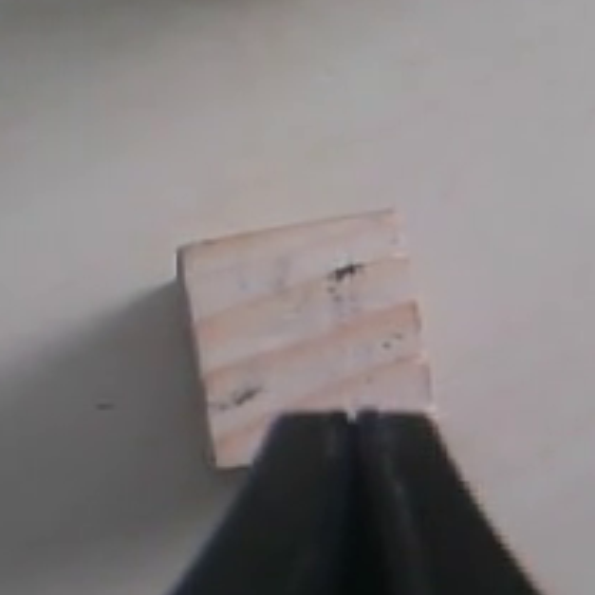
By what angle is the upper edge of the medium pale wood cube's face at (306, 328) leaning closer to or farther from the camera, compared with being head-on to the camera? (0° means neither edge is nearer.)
farther by 6 degrees
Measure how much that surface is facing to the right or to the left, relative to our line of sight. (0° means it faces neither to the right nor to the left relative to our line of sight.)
right by 6 degrees
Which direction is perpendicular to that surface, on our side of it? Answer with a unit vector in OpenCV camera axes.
[0.10, -0.13, -0.99]
